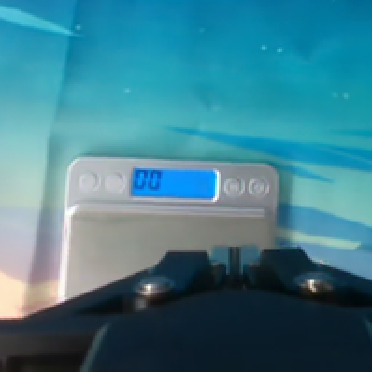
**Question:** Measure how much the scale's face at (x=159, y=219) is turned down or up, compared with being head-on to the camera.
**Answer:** Down by 5 deg.

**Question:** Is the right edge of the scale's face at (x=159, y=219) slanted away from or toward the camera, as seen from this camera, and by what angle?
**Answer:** Away by 1 deg.

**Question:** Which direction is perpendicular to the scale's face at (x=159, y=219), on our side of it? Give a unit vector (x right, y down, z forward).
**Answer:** (0.05, 0.06, -1.00)

